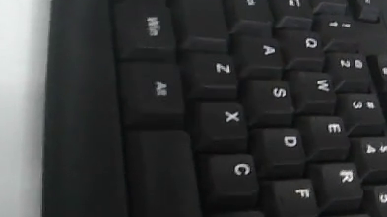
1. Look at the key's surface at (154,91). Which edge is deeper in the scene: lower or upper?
the upper edge
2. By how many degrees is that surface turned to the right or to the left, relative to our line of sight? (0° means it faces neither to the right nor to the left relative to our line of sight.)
8° to the right
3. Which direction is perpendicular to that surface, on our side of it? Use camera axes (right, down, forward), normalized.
x=0.18, y=-0.51, z=-0.84
